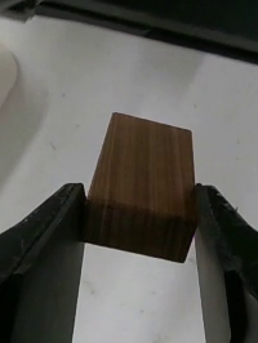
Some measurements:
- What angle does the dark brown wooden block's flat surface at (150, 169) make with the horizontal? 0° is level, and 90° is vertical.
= 78 degrees
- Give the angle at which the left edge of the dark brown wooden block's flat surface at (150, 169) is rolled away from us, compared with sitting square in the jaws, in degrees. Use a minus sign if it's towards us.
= -12
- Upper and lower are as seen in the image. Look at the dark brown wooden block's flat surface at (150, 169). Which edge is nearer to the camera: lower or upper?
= the lower edge
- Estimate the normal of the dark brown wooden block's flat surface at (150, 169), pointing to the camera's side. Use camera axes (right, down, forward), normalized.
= x=0.17, y=-0.85, z=-0.50
